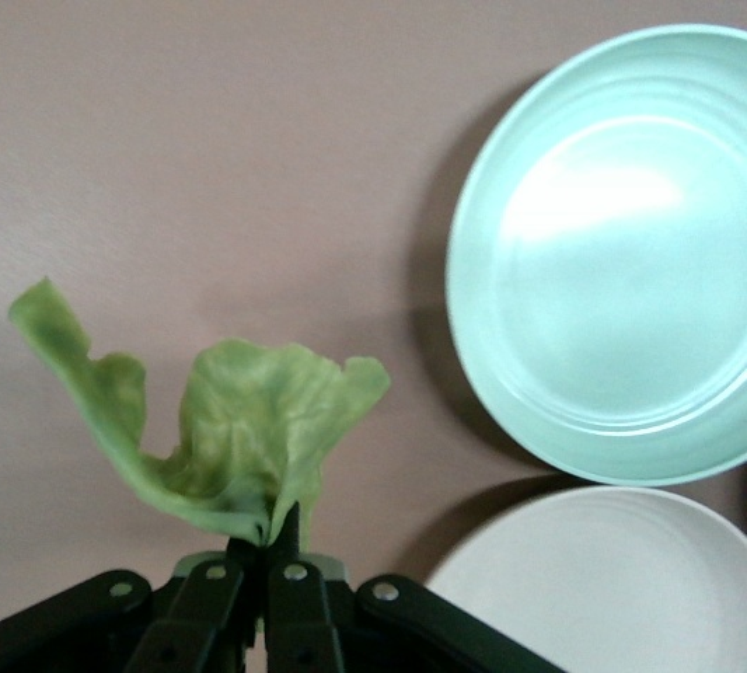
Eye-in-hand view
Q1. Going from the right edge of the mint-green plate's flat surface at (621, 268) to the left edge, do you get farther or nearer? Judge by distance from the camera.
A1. Nearer

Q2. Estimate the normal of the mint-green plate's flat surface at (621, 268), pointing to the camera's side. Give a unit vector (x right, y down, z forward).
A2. [0.20, 0.13, -0.97]

